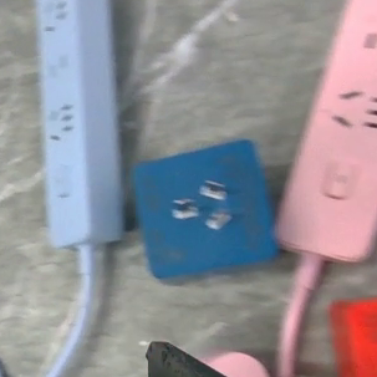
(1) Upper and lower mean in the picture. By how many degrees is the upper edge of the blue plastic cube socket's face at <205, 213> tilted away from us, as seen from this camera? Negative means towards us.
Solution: 10
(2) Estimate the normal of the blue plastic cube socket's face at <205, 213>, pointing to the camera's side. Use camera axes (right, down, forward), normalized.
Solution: x=-0.03, y=-0.22, z=-0.97
